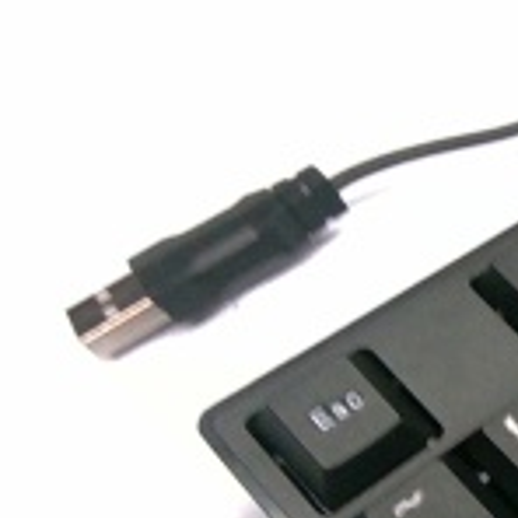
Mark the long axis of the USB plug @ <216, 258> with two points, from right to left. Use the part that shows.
<333, 185> and <82, 341>
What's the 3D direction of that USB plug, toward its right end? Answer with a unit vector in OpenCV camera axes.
(0.80, -0.60, 0.02)
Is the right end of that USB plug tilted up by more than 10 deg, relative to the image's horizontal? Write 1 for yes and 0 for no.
1
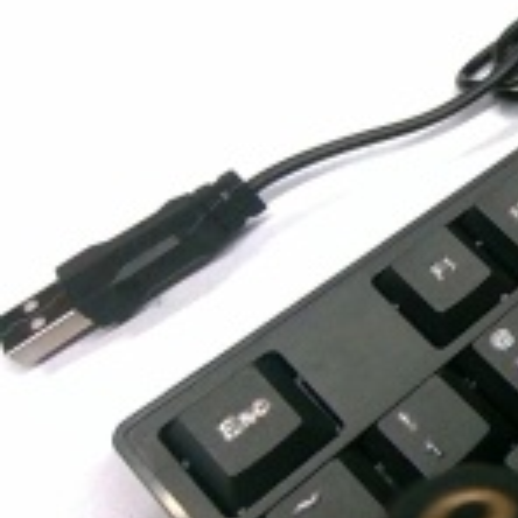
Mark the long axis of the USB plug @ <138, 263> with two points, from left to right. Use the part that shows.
<5, 352> and <248, 188>
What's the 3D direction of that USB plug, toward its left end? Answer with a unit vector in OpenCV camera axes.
(-0.76, 0.65, 0.03)
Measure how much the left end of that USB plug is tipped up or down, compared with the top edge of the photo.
Down by 34 deg.
